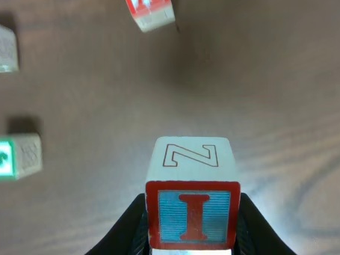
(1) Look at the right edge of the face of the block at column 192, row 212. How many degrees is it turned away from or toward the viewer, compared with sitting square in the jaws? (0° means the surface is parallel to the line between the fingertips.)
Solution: toward the viewer by 1 degree
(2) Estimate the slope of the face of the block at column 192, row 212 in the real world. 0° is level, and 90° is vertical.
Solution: 13 degrees
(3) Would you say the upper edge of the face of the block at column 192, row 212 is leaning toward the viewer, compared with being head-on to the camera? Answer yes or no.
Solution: yes
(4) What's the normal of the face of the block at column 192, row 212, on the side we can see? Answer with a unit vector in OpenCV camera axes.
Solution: x=-0.10, y=0.29, z=-0.95
